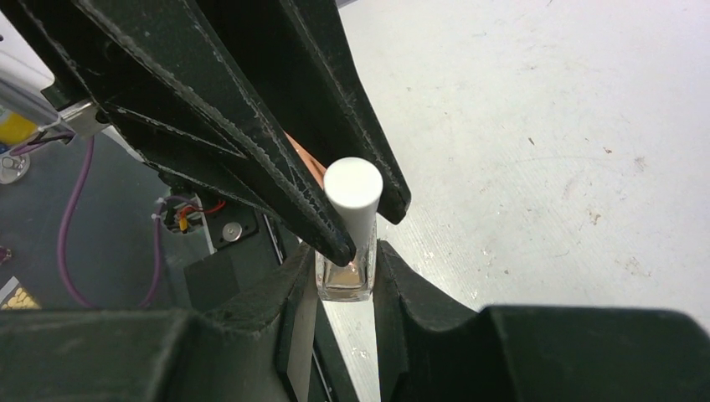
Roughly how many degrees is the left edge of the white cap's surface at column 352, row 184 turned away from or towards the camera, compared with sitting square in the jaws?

0°.

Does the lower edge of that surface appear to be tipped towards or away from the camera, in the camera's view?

Towards.

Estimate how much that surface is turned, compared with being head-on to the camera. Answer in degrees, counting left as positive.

-1

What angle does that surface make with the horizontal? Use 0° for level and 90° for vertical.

11°.

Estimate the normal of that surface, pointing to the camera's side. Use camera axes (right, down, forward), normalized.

(0.02, -0.40, -0.91)

